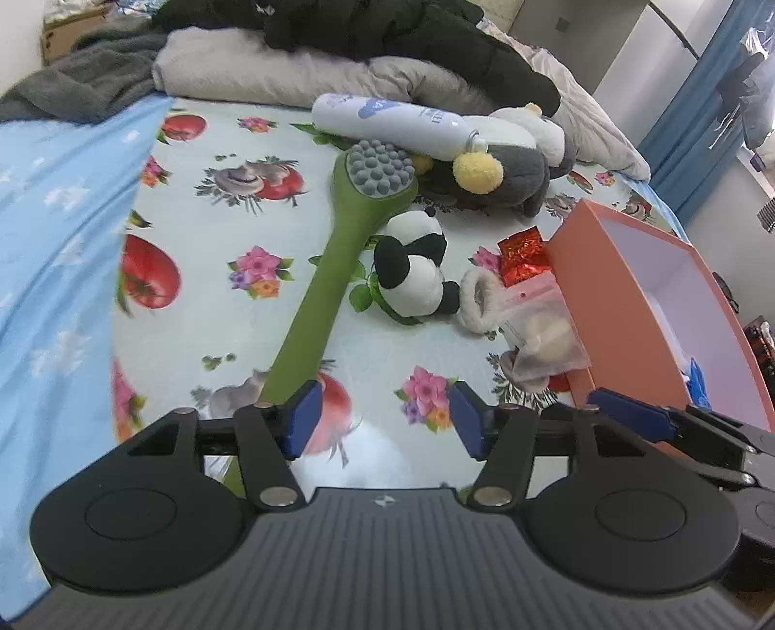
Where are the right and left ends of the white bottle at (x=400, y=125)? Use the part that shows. (x=487, y=148) and (x=311, y=109)
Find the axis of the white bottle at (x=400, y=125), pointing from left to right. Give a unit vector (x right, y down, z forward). x=0.87, y=0.40, z=-0.30
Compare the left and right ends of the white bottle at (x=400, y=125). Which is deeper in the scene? the left end
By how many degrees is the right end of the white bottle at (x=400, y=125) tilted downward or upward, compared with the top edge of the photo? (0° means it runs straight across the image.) 12 degrees downward
